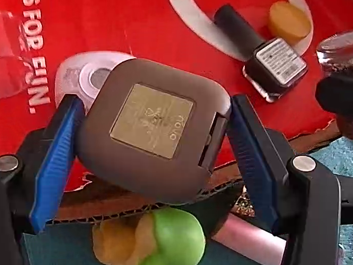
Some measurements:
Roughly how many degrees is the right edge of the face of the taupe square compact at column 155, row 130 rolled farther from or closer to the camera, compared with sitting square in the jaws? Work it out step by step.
Normal (right, down, forward): x=0.07, y=-0.23, z=-0.97
Line between the fingertips: x=1.00, y=-0.01, z=0.09
Result: 1° closer
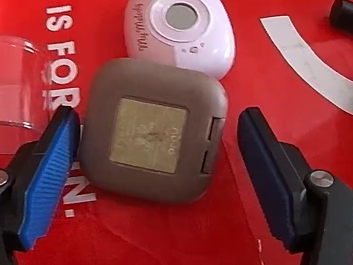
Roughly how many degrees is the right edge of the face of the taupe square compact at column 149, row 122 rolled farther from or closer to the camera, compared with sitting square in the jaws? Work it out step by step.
Normal (right, down, forward): x=0.05, y=-0.01, z=-1.00
Line between the fingertips: x=1.00, y=-0.01, z=0.07
Result: 2° closer
